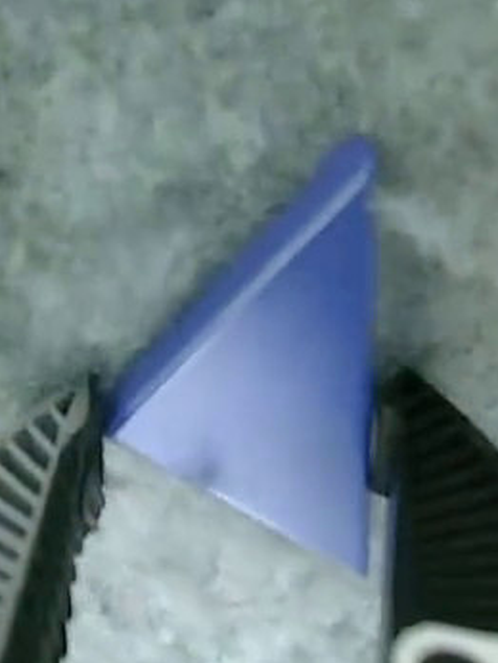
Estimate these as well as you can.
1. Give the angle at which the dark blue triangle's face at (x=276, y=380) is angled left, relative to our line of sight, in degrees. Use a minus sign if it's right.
-6
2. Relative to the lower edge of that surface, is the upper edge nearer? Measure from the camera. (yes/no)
Yes.
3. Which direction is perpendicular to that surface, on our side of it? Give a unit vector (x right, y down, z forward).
x=0.07, y=0.50, z=-0.86
